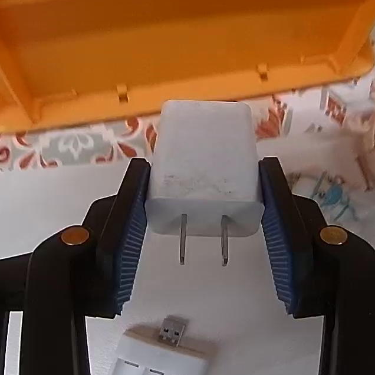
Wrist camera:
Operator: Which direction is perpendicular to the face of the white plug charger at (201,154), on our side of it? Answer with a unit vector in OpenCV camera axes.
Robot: (-0.01, -0.45, -0.89)
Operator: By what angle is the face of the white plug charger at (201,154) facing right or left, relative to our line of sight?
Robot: 2 deg right
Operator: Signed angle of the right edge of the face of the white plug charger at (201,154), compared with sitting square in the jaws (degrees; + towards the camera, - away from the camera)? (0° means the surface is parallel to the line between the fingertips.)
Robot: -1
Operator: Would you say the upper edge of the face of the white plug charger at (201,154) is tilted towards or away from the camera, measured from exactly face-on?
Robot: Away from the camera
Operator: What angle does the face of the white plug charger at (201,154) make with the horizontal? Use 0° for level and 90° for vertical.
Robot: 9 deg
